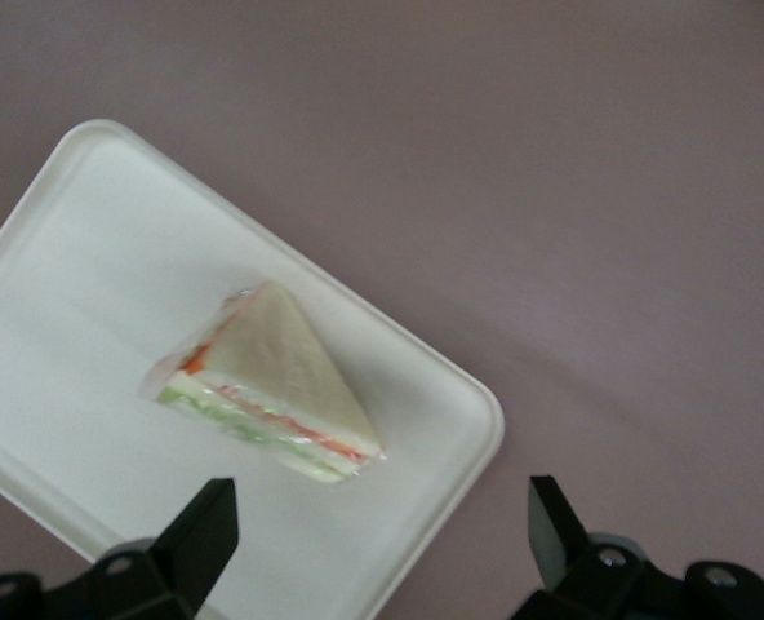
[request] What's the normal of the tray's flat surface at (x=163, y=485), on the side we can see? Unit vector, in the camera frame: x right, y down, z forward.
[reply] x=-0.12, y=-0.02, z=-0.99
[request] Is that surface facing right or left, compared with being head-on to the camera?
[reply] left
